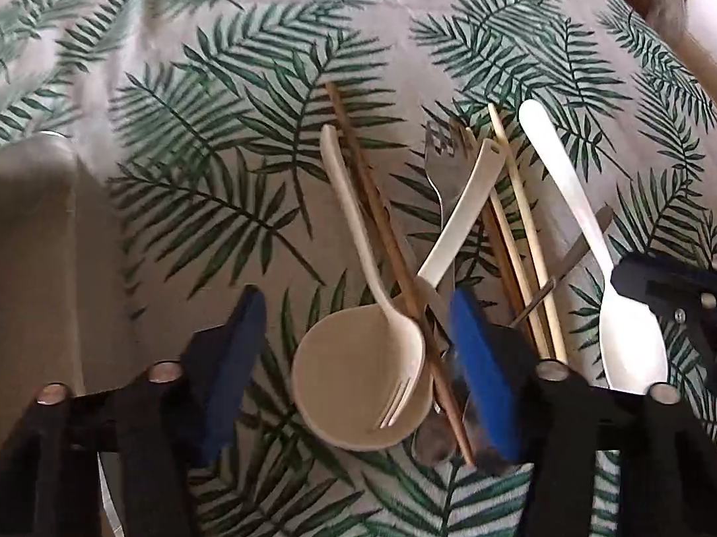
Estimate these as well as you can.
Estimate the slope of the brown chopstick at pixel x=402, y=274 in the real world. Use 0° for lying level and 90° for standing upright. 9 deg
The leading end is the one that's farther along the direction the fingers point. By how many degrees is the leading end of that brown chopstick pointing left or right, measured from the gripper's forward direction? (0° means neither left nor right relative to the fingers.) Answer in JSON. {"direction": "left", "degrees": 19}
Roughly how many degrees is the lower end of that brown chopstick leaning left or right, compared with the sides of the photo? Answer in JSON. {"direction": "right", "degrees": 21}
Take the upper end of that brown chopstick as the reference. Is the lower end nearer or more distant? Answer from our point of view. Nearer
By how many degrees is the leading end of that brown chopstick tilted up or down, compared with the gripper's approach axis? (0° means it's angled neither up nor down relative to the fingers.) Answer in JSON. {"direction": "up", "degrees": 36}
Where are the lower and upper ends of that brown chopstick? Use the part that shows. x=473, y=466 and x=328, y=81
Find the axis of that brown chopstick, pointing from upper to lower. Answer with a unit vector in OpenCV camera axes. [0.27, 0.85, -0.45]
